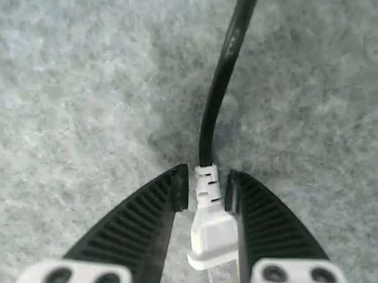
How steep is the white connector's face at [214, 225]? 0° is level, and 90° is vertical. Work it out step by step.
Normal (right, down, forward): (0.02, 0.03, -1.00)
Up: (-0.21, 0.29, -0.93)
Result: 21°

